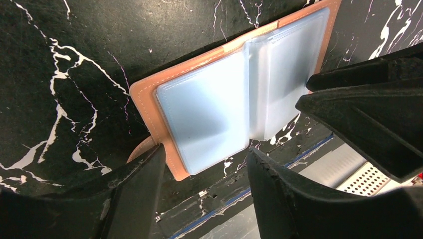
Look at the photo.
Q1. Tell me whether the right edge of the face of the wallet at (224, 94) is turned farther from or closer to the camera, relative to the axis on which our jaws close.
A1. farther

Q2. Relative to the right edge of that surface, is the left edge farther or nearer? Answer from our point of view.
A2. nearer

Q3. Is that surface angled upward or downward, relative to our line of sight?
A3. down

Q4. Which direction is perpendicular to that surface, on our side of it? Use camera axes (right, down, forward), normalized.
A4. x=0.51, y=0.55, z=-0.66

